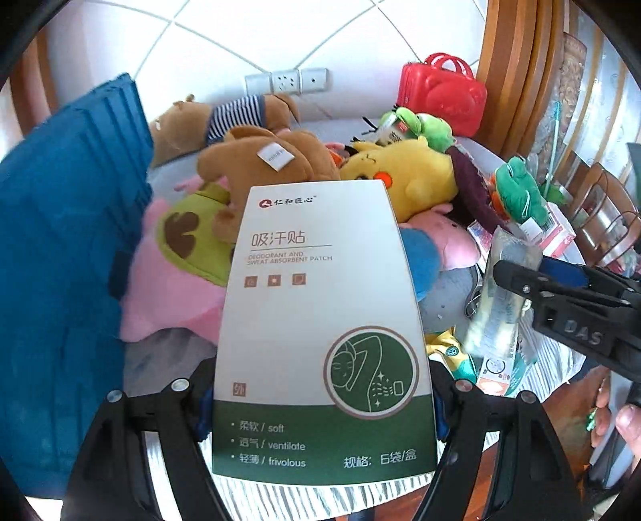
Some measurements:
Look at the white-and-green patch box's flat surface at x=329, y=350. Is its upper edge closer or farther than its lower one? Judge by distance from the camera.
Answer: Farther
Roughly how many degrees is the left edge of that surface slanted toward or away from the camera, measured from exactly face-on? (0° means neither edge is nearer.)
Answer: 1° away from the camera
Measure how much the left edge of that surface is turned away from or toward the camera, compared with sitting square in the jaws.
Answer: 4° away from the camera
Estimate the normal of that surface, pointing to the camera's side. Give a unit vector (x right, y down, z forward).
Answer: x=-0.05, y=-0.58, z=-0.81
